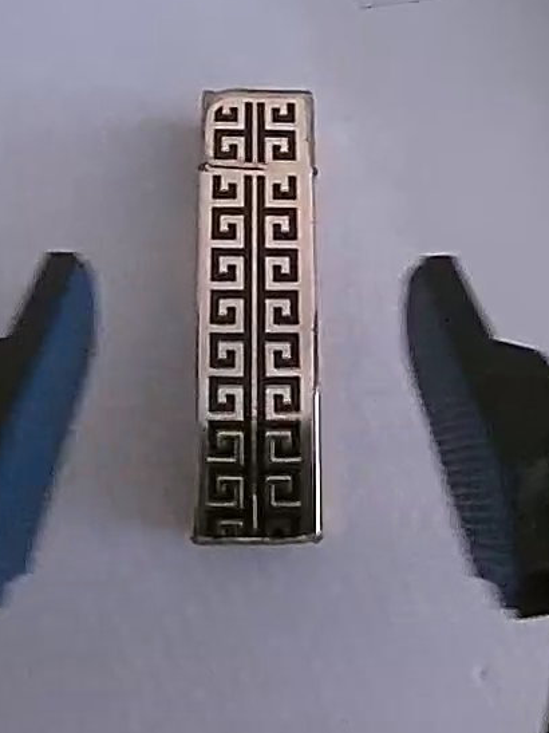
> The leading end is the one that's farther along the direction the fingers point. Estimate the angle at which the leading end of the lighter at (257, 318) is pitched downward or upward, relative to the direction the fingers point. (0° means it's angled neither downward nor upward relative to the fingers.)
47 deg up
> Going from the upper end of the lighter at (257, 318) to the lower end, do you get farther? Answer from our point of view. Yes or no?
No
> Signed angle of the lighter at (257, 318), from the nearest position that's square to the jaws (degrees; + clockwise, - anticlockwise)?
-2
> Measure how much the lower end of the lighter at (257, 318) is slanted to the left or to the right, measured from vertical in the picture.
1 deg right
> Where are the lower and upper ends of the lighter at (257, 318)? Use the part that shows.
(262, 545) and (251, 88)
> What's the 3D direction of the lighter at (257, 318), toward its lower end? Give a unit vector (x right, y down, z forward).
[0.03, 0.99, -0.12]
